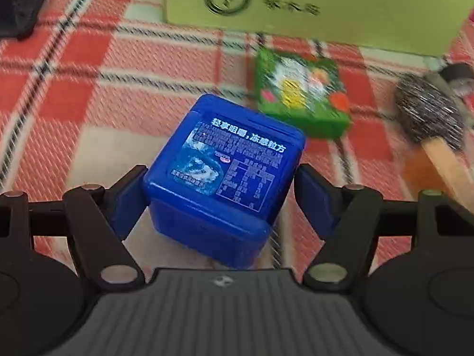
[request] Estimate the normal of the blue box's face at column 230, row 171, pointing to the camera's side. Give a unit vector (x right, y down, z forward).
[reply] x=0.12, y=-0.46, z=-0.88
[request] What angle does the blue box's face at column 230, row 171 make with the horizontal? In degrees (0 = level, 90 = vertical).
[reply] 4 degrees.
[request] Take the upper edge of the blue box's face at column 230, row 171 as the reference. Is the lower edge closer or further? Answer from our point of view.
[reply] Closer.
